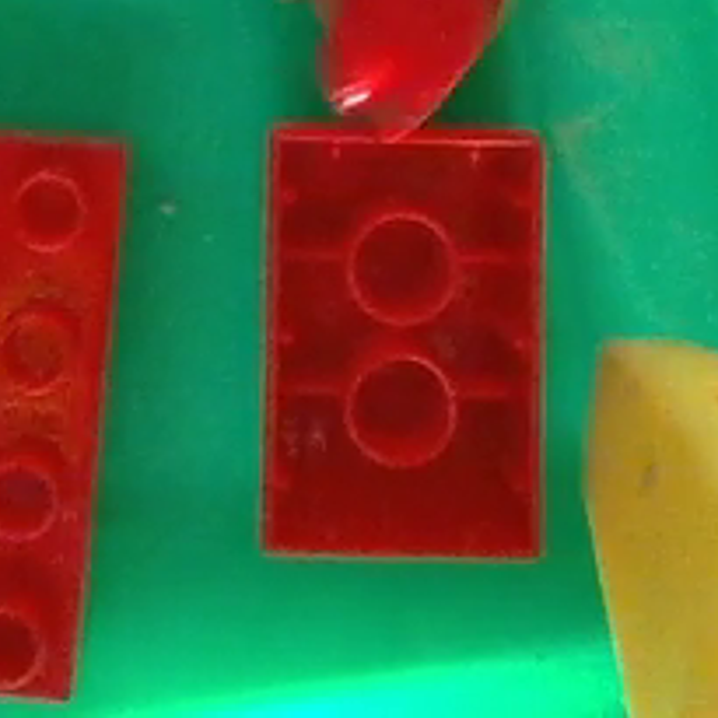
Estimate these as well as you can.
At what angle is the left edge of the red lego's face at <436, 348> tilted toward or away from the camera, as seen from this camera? 5 degrees toward the camera
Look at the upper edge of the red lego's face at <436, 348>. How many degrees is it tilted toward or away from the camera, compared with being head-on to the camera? 13 degrees toward the camera
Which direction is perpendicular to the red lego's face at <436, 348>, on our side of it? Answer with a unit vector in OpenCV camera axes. (0.03, 0.24, -0.97)
